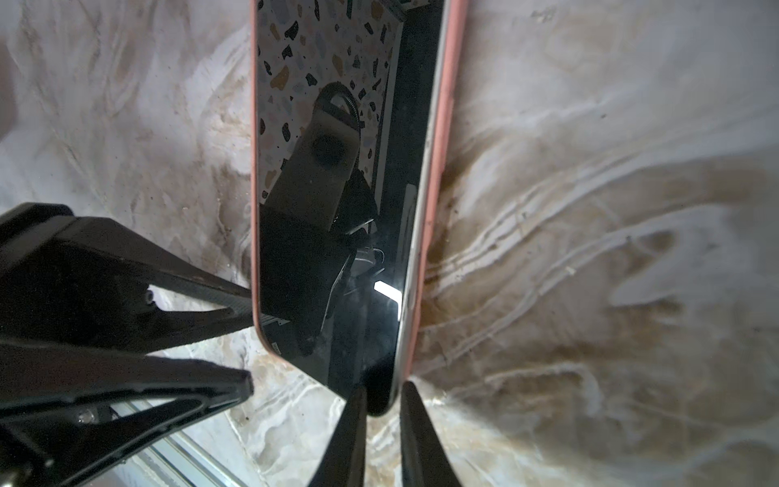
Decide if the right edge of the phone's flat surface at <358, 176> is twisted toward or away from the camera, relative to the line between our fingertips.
Toward.
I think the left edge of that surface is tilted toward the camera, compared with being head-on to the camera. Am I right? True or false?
False.
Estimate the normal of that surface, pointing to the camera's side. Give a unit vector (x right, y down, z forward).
(-0.36, 0.17, -0.92)
